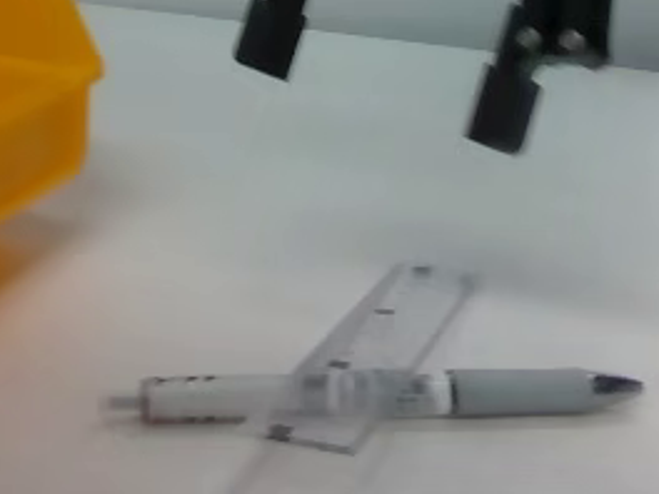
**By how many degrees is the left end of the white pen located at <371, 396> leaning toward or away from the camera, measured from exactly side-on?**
toward by 12°

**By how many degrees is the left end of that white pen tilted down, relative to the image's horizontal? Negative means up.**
1

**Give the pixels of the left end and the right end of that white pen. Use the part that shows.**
<108, 401> and <643, 391>

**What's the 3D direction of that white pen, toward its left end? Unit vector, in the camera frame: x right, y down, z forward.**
(-0.98, 0.02, -0.19)

